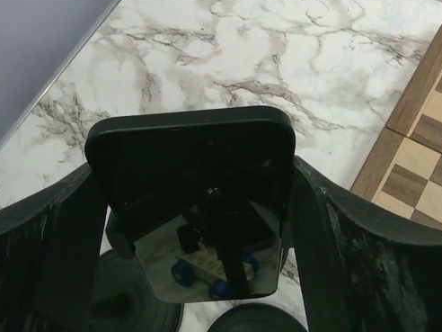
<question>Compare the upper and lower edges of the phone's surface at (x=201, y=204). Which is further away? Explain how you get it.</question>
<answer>Normal (right, down, forward): x=0.03, y=0.74, z=-0.67
Result: The lower edge.</answer>
